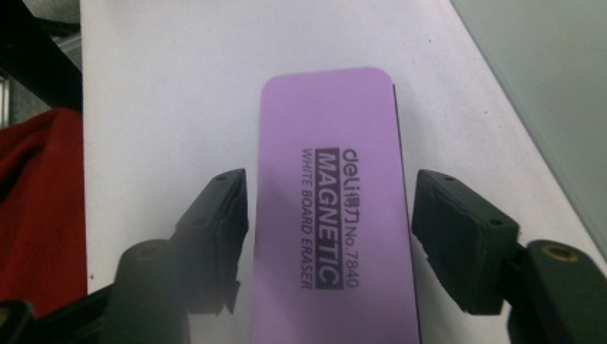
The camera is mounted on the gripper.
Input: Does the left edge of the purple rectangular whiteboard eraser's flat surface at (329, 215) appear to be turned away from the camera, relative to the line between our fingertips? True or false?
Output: True
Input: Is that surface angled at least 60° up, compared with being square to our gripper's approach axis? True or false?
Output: False
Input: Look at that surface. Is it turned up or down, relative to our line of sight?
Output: Up
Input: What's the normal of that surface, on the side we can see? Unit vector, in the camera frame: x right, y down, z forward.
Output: [-0.15, -0.30, -0.94]
